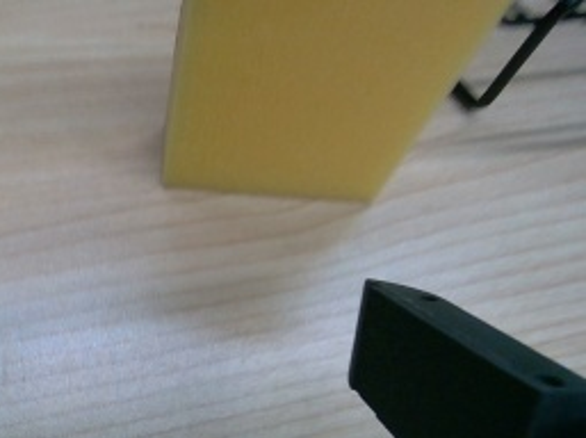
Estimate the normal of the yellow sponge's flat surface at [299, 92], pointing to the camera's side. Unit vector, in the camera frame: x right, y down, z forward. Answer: [0.14, 0.74, -0.66]
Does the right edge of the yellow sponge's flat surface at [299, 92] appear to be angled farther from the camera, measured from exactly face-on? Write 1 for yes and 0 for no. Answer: 1
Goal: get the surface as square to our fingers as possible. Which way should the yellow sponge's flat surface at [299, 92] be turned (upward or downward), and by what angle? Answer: Turn it 37 deg upward
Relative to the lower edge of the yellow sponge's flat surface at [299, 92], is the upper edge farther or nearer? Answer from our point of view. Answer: Nearer
